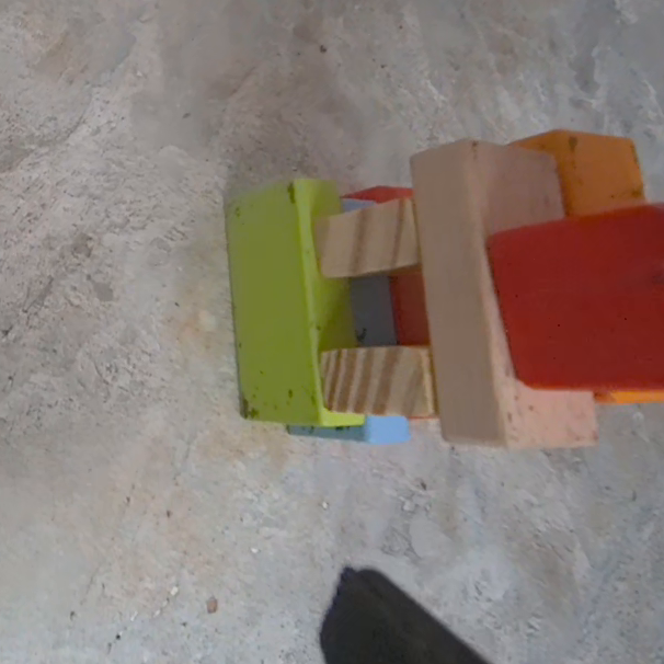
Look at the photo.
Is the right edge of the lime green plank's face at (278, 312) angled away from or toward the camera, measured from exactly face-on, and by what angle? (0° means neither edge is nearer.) 46 deg toward the camera
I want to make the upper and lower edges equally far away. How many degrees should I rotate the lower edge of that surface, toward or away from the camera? 0 deg
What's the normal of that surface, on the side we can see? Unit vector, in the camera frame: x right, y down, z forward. x=-0.68, y=0.02, z=-0.73
